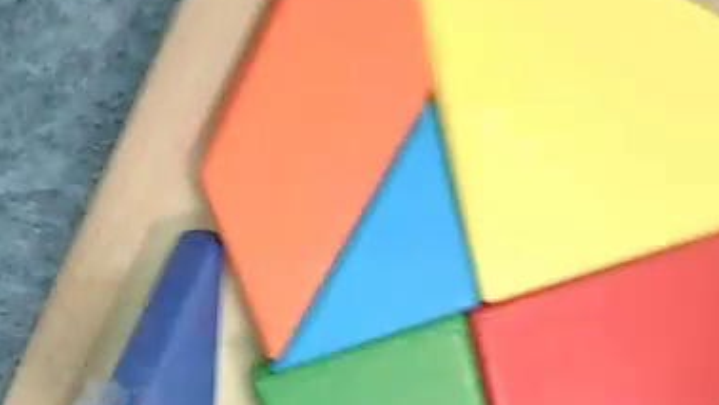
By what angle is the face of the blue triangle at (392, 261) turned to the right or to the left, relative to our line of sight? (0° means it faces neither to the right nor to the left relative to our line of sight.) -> 15 deg to the right.
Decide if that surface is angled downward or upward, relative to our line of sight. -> Downward.
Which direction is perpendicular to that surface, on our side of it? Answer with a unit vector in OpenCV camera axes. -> [0.22, 0.25, -0.94]
